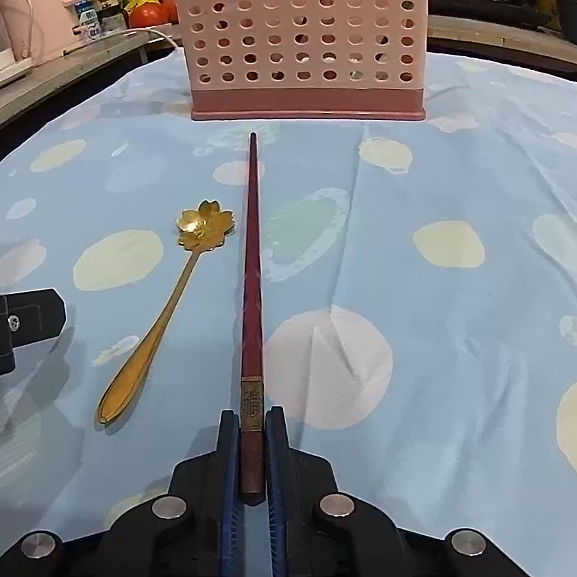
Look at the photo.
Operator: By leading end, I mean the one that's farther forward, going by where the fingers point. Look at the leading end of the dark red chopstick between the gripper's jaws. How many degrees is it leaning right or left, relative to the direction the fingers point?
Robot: 0°
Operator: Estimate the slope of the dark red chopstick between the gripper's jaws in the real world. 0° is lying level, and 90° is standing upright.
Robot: 2°
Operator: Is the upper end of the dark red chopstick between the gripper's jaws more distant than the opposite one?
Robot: yes
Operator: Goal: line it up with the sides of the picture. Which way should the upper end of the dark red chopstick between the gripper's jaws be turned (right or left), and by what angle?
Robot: 0°
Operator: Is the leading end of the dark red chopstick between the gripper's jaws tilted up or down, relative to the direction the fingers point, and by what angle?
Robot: 31° up
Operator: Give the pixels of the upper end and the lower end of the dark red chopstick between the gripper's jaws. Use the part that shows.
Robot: (252, 133) and (251, 505)
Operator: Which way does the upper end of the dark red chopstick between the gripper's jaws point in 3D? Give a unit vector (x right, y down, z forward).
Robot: x=-0.06, y=-0.66, z=0.75
